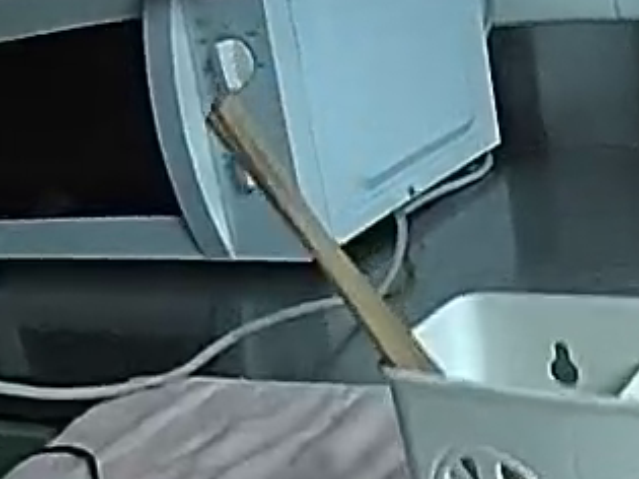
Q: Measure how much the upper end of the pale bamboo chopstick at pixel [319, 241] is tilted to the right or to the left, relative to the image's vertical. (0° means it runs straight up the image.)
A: 37° left
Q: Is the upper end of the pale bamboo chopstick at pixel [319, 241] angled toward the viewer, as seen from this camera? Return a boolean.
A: true
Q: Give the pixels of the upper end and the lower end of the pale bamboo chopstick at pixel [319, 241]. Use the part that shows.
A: [216, 102] and [424, 380]
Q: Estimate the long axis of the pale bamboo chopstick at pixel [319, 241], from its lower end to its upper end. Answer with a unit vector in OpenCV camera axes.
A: x=-0.56, y=-0.75, z=-0.36
